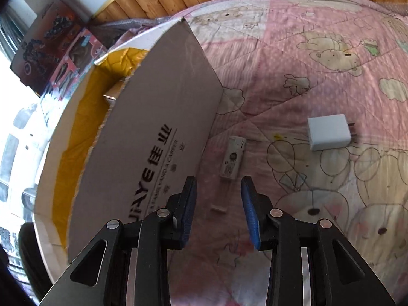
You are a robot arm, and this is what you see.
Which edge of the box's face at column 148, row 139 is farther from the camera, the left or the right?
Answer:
the right edge
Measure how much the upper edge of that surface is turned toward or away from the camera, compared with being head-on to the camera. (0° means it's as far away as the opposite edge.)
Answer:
toward the camera by 8°
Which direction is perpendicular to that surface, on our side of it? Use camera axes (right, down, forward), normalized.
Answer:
[0.85, 0.14, -0.51]
